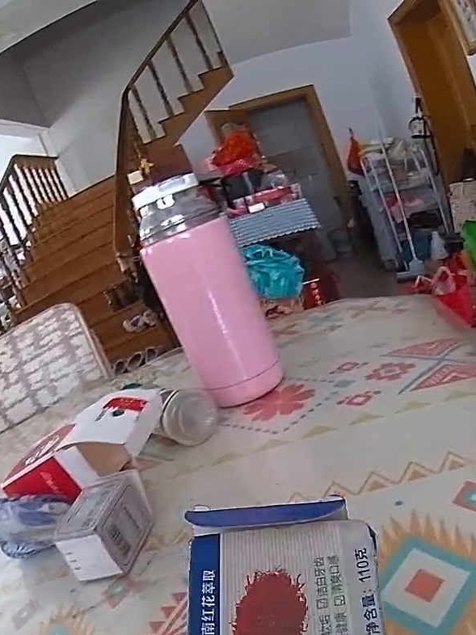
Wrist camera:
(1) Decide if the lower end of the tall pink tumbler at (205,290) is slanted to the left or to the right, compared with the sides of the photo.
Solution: right
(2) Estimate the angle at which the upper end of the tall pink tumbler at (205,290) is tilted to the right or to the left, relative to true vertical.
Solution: 1° left
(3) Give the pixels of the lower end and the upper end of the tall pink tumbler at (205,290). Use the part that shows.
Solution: (251,400) and (159,182)
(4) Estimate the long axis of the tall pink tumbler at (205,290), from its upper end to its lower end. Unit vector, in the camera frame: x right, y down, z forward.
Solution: [0.36, 0.92, 0.16]
